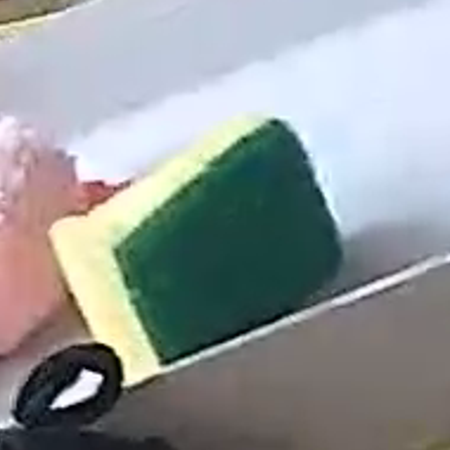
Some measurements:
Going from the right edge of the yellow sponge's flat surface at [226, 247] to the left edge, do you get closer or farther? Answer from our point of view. closer
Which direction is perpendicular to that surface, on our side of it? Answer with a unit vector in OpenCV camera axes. (0.59, -0.01, -0.81)
